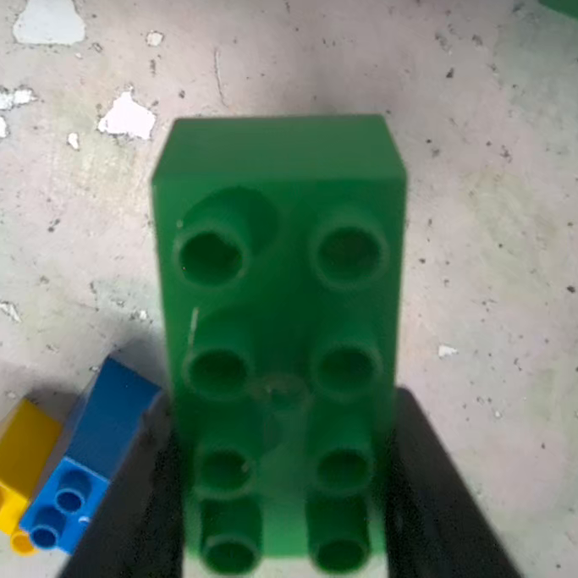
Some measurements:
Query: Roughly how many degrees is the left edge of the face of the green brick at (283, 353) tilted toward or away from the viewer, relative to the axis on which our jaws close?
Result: 0 degrees
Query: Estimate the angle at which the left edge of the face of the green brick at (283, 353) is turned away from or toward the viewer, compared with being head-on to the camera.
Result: 0 degrees
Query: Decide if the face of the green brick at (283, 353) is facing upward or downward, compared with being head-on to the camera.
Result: down
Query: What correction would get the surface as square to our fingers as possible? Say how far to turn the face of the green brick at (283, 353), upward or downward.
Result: turn it 11 degrees down
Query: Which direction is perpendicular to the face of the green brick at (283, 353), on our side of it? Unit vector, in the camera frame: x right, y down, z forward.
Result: [0.02, 0.55, -0.83]
